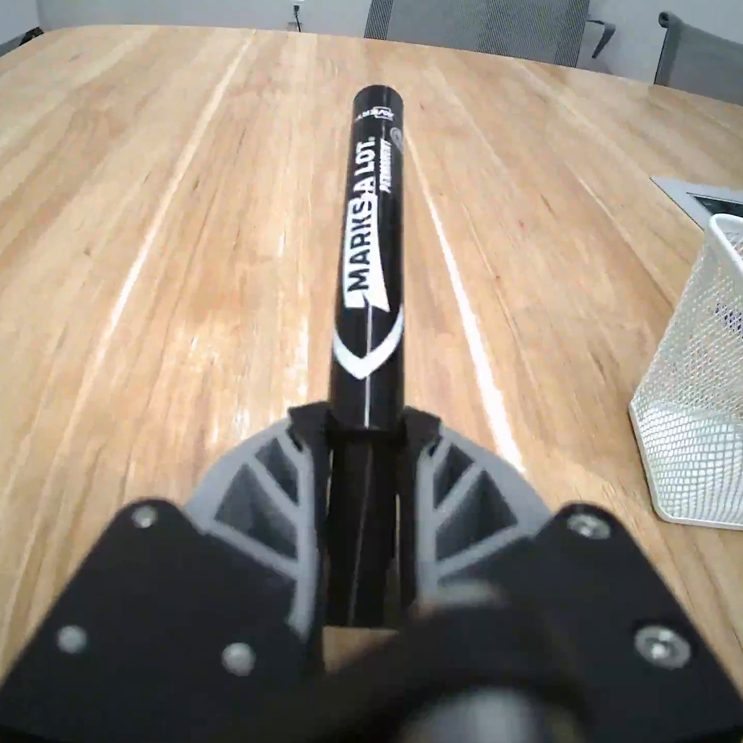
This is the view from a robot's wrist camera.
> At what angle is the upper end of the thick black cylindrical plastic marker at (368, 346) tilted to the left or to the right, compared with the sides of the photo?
to the right by 2°
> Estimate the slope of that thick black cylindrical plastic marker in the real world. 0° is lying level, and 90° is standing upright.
19°
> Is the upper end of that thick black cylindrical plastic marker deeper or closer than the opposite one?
deeper
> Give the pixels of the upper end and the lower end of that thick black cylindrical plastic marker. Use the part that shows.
(378, 85) and (358, 626)
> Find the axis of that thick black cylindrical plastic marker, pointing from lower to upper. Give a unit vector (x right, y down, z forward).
[0.03, -0.92, 0.39]
